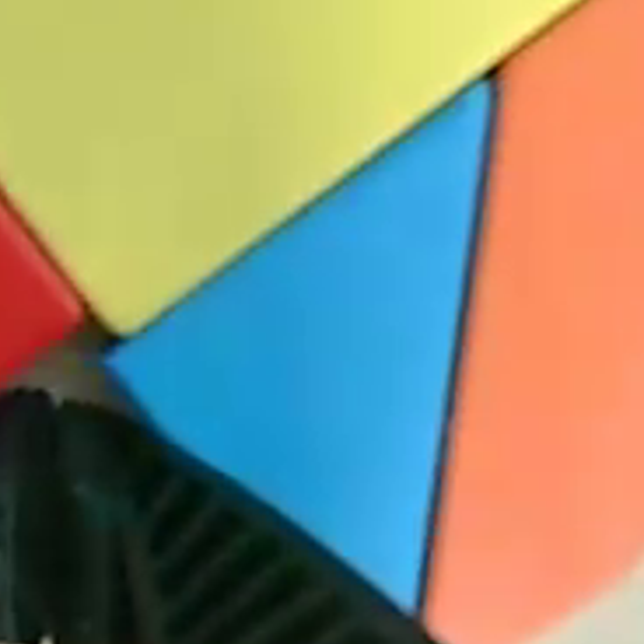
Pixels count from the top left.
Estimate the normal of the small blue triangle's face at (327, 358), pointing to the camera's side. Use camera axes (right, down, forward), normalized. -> x=0.07, y=0.22, z=-0.97
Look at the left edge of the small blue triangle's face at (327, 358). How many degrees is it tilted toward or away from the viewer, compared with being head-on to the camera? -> 4° toward
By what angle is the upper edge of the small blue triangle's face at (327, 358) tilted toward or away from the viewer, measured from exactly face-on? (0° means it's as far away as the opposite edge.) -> 14° toward
